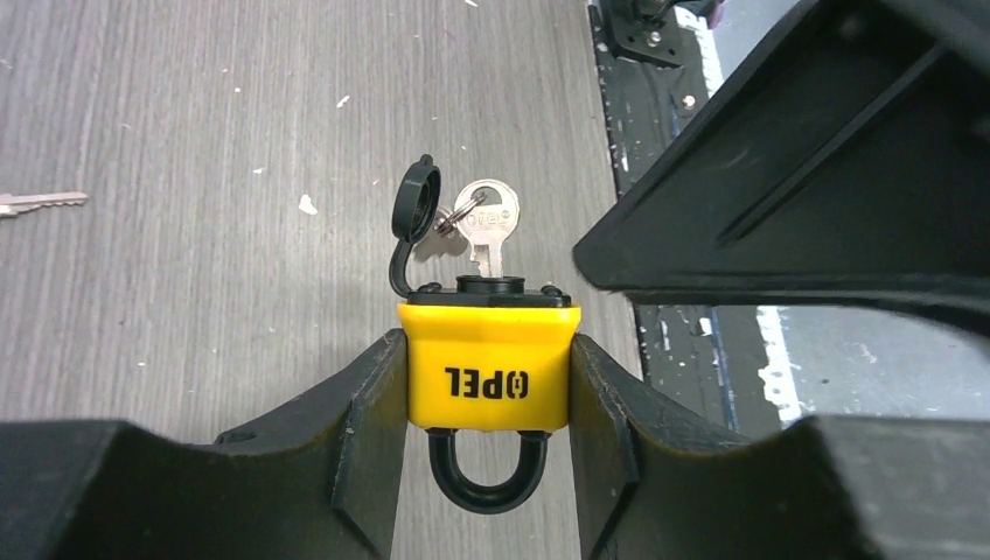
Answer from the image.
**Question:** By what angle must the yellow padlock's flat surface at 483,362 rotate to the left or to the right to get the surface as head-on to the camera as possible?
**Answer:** Turn it right by 4°.

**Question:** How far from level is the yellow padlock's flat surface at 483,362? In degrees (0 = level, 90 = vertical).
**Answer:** 37°.

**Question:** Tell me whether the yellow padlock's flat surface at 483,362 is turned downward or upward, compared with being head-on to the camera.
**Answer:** Down.

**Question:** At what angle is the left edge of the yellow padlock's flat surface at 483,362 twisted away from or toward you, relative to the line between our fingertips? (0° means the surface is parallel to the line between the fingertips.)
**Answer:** Away by 3°.

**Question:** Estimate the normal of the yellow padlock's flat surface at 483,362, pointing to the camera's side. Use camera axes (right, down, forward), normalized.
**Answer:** (-0.04, 0.14, -0.99)

